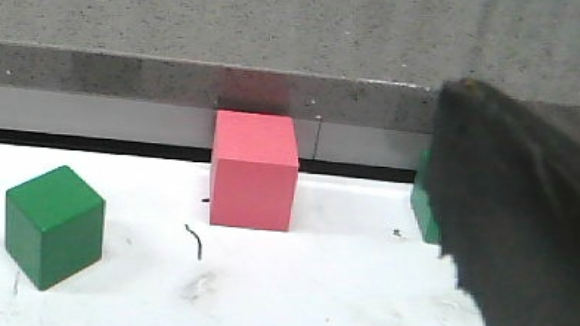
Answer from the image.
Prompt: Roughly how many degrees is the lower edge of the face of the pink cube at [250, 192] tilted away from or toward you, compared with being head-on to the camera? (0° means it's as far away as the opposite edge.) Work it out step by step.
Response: Normal (right, down, forward): x=0.08, y=0.62, z=-0.78
Result: 41° away

